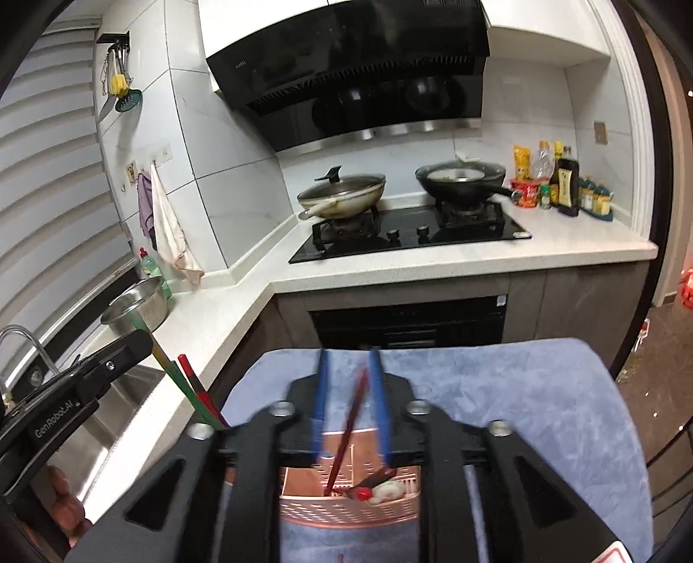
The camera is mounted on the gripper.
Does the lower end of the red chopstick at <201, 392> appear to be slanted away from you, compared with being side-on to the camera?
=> yes
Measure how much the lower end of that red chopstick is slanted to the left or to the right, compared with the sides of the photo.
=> 33° right
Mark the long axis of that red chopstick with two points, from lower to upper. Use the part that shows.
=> <226, 427> and <179, 355>
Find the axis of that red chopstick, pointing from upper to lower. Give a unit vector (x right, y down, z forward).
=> [0.35, 0.91, 0.21]
